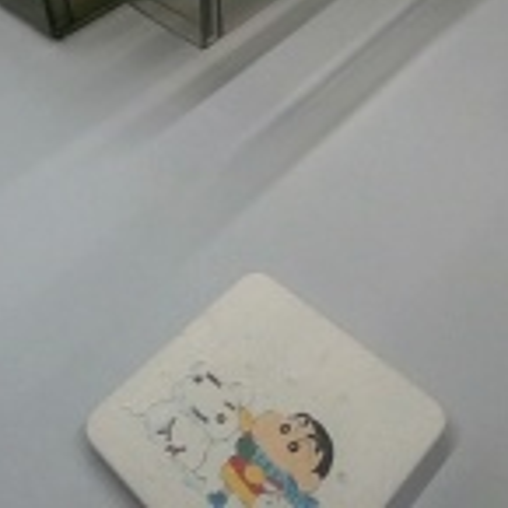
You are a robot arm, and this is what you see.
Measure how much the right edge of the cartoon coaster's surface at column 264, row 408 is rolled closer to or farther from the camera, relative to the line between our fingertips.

Closer to the camera by 5 degrees.

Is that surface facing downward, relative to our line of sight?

No.

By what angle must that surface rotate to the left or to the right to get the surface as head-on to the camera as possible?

Turn it to the right by 1 degree.

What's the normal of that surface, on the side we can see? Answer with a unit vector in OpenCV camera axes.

(-0.03, -0.61, -0.79)

